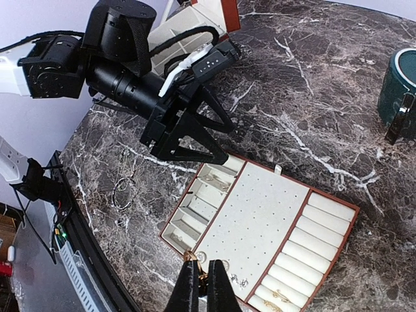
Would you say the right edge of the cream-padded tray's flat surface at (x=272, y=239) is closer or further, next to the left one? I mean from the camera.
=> closer
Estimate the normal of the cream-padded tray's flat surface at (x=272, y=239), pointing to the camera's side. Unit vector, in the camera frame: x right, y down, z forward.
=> [-0.43, -0.41, -0.80]
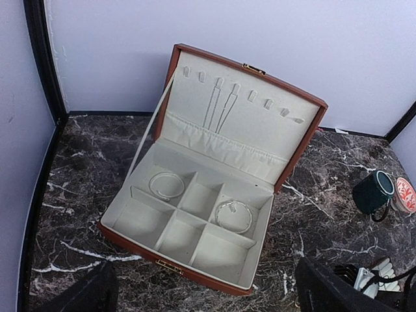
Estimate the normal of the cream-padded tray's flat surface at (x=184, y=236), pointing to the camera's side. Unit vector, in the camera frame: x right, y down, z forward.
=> [0.20, -0.58, -0.79]
